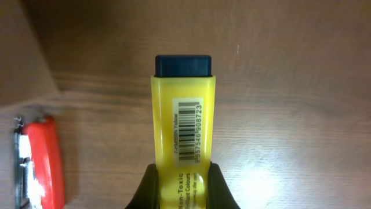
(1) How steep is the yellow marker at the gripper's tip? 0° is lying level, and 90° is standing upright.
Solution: 4 degrees
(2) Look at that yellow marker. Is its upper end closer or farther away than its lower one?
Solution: closer
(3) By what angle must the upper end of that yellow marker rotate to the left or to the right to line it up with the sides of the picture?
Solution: 0 degrees
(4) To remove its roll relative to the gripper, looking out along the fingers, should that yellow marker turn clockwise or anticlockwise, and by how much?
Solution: 0 degrees
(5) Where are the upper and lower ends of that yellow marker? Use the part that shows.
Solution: [182, 55] and [181, 208]
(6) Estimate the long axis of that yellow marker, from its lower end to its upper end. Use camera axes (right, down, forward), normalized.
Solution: x=0.01, y=-0.97, z=-0.25
